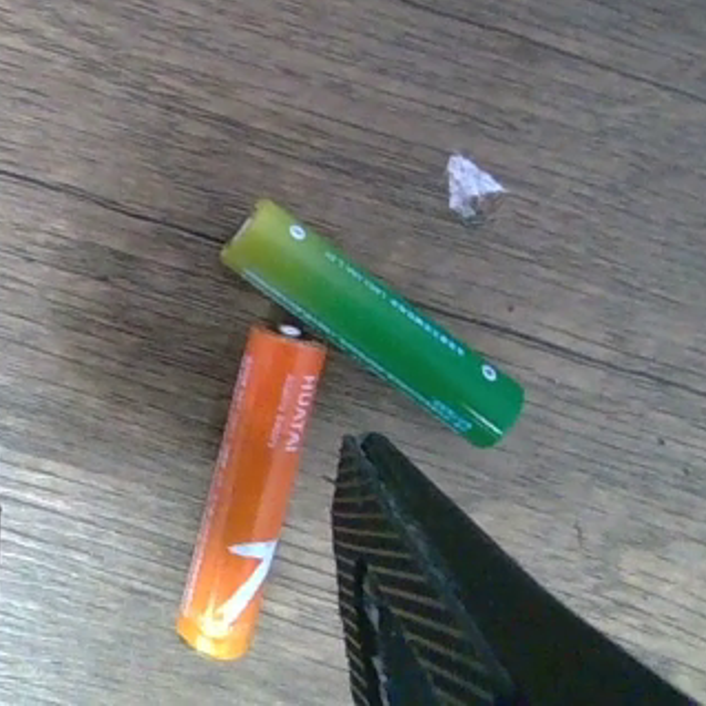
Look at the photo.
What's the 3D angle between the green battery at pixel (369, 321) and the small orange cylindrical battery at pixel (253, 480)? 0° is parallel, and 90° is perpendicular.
69°

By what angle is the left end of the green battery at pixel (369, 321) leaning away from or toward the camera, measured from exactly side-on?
16° toward the camera

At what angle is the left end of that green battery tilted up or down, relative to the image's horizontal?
35° up

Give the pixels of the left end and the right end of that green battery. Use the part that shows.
(238, 228) and (513, 423)

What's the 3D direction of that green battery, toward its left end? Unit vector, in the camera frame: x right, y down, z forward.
x=-0.79, y=-0.55, z=-0.26

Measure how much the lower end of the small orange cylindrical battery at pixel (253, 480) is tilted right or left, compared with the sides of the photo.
15° left

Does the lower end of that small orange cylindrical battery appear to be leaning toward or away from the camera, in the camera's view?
away from the camera

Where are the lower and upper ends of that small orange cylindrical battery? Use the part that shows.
(206, 654) and (295, 323)

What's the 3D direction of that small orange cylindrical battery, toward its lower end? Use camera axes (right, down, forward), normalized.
x=-0.27, y=0.95, z=0.15

